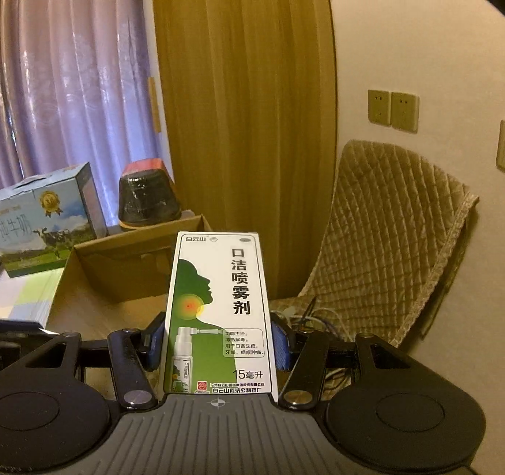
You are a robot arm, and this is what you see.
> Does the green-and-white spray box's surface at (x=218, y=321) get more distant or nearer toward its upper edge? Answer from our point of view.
more distant
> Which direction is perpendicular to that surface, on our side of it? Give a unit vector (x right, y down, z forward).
x=0.10, y=-0.74, z=-0.66
